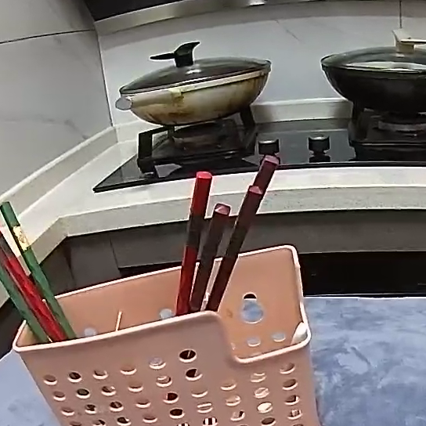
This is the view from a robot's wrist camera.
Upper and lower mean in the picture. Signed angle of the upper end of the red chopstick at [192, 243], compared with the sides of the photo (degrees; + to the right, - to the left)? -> 10
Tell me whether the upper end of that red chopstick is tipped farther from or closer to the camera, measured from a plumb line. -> closer
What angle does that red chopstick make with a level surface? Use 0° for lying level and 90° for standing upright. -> 68°
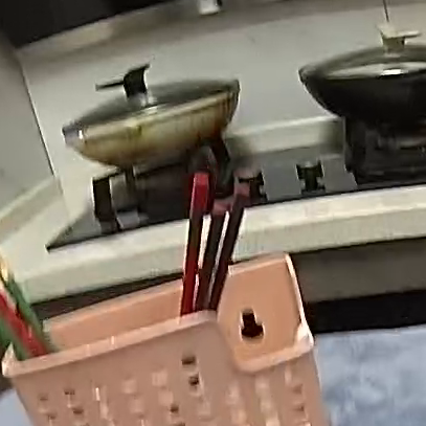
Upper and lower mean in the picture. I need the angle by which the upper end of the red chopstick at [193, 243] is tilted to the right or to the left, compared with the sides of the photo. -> right by 6°
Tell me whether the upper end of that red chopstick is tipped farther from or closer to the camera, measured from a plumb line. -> closer
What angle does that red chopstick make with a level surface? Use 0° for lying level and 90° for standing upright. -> 68°
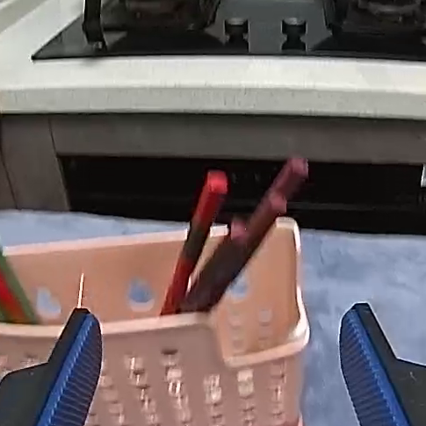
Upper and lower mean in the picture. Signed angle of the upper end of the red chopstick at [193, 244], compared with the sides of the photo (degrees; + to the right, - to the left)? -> 21
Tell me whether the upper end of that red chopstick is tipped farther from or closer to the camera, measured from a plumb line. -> closer
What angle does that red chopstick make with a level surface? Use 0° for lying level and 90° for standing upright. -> 69°
